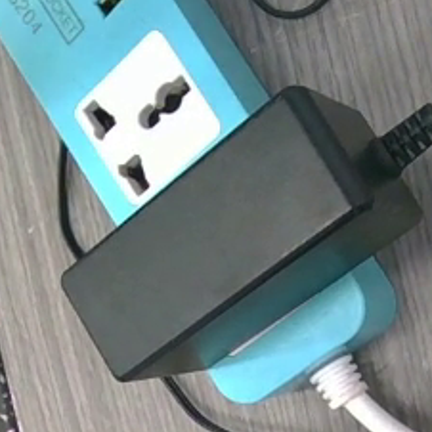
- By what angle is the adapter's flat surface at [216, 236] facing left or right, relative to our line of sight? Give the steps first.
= Normal (right, down, forward): [-0.45, -0.09, -0.89]
Result: 27 degrees left
